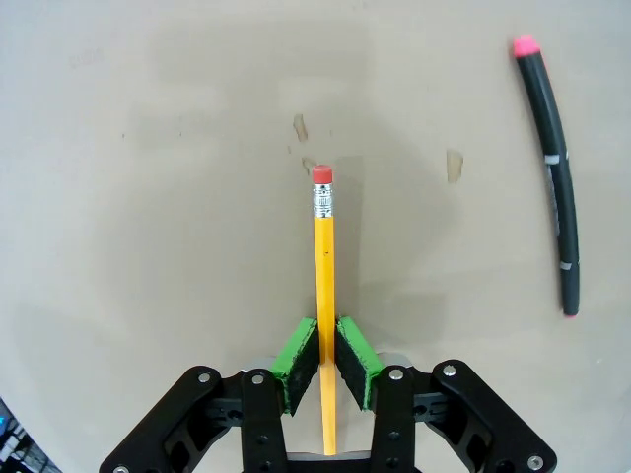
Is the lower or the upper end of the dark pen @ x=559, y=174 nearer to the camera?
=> The upper end.
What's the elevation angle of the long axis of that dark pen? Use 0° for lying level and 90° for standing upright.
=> 0 degrees.
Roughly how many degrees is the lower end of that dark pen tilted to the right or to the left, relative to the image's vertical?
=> To the right by 10 degrees.
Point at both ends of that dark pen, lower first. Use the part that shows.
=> x=571, y=316 and x=521, y=37
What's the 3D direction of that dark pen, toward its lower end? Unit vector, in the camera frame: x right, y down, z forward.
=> x=0.40, y=0.86, z=0.33
